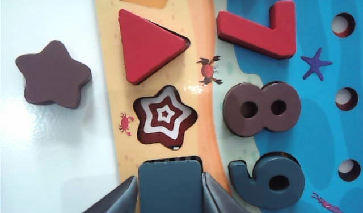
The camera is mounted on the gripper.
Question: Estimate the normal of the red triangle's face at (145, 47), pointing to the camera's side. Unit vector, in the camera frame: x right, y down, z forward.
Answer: (-0.05, 0.02, -1.00)

